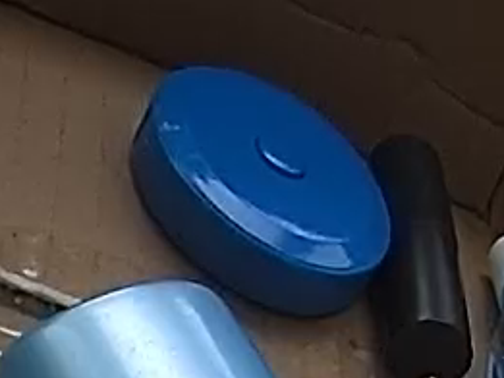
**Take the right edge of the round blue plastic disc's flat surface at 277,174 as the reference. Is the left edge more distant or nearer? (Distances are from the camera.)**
nearer

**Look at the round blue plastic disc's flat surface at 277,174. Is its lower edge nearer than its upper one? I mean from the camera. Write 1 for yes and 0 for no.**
1

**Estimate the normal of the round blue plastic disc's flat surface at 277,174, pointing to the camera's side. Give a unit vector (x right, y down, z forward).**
(0.44, -0.69, -0.57)

